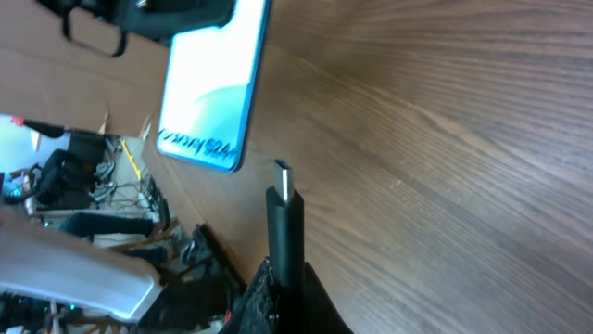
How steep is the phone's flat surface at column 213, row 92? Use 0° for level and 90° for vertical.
17°
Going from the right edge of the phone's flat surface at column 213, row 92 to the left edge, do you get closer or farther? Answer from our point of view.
farther
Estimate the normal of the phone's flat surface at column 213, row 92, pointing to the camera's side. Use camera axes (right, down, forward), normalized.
x=-0.43, y=0.03, z=-0.90
